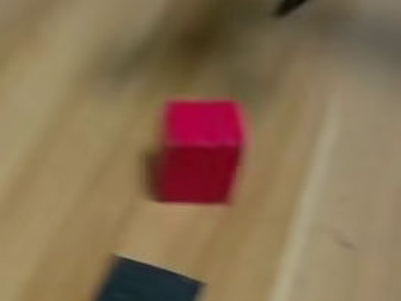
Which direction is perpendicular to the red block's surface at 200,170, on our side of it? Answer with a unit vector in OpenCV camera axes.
[0.09, 0.57, -0.82]

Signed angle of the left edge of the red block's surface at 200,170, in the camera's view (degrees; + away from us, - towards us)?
-6

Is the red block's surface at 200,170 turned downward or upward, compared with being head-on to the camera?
downward

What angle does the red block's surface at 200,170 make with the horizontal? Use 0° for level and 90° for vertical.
87°

